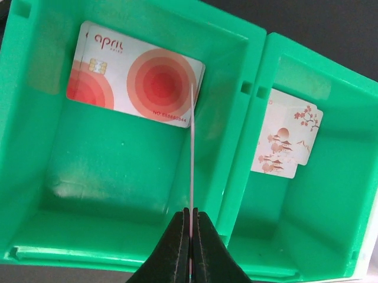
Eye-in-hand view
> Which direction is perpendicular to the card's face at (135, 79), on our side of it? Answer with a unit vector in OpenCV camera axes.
(0.26, 0.13, -0.96)
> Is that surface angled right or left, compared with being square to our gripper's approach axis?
Right.
